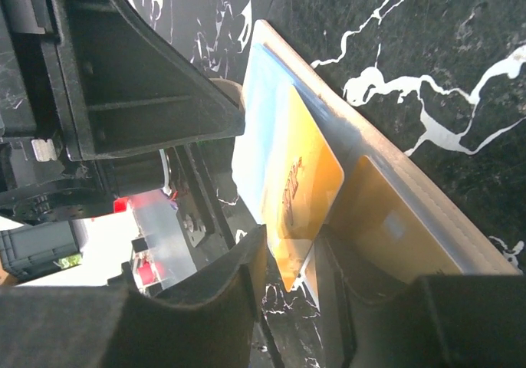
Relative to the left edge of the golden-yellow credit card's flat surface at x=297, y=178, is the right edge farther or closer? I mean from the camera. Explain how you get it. Normal (right, down, forward): x=-0.92, y=0.05, z=-0.39
Result: Closer.
